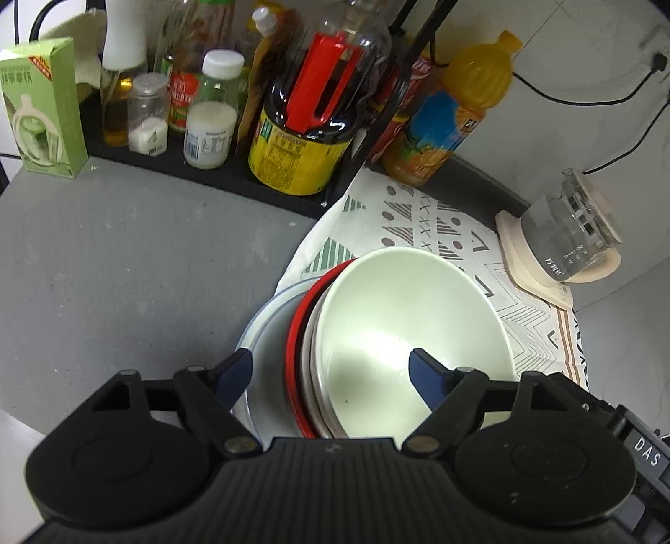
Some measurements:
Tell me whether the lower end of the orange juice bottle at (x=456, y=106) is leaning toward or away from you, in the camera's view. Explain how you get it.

Ends: lower (x=398, y=182); upper (x=512, y=34)
Axis, upper to lower (right, down, forward): [-0.41, 0.53, 0.75]
Result: away

